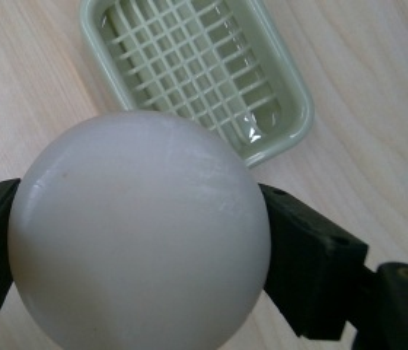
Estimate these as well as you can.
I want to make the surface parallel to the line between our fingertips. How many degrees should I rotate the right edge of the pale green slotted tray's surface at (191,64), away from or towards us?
Turn it 5° away from us.

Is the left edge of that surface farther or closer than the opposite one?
Closer.

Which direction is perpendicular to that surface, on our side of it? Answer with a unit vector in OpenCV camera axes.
(0.24, -0.01, -0.97)

